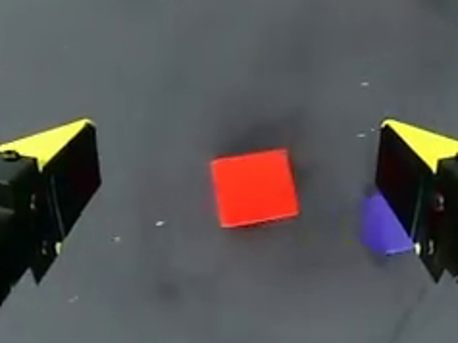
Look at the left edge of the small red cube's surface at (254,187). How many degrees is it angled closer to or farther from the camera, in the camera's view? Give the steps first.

Normal (right, down, forward): x=0.06, y=-0.06, z=-1.00
Result: Closer by 7 degrees

